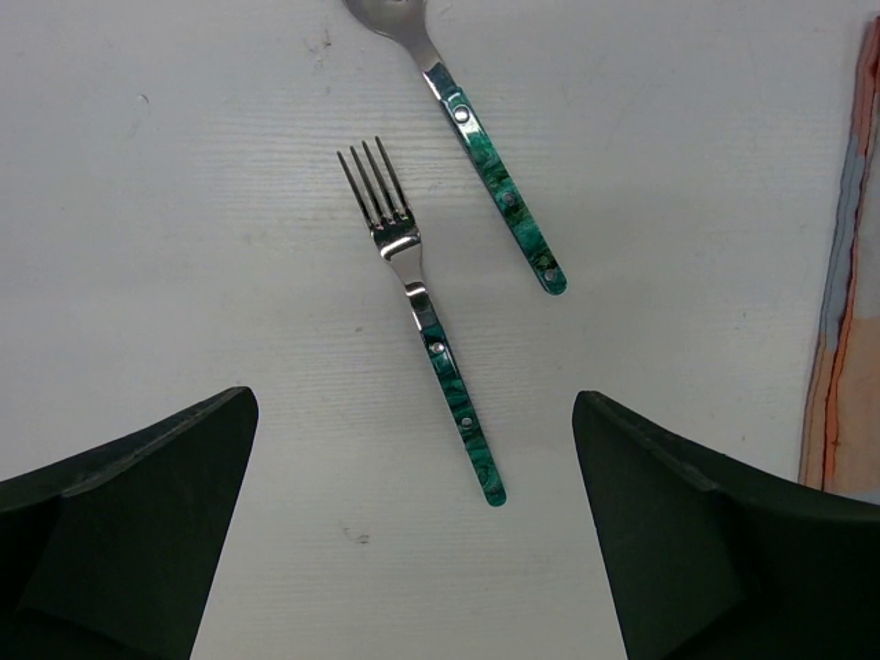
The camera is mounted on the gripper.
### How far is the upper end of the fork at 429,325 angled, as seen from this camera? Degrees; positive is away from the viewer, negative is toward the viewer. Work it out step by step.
Ends: upper 359,143; lower 498,505
Axis, lower to upper (right, down, forward): (-0.35, -0.92, -0.16)
Result: -10

